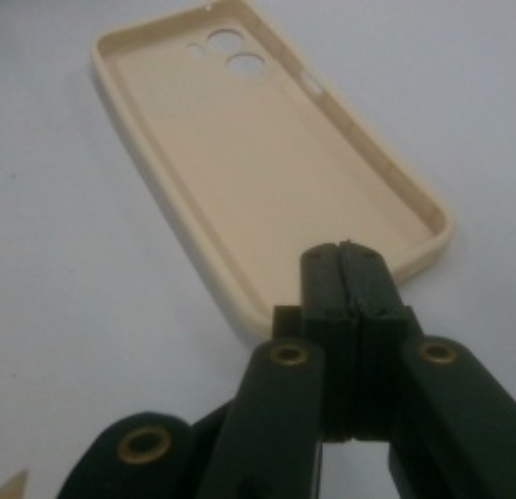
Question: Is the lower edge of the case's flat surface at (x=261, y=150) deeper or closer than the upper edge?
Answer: closer

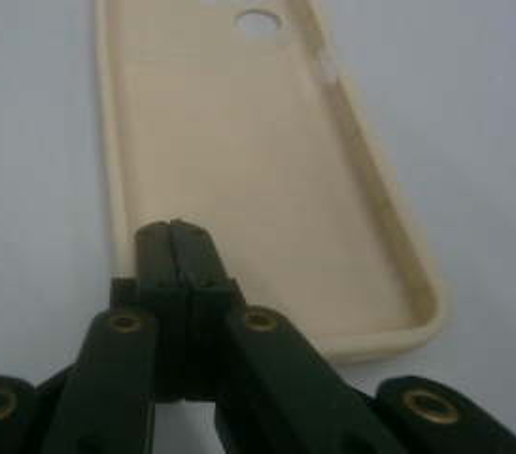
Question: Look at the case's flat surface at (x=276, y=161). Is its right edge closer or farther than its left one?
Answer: farther

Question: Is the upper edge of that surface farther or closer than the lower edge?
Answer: farther

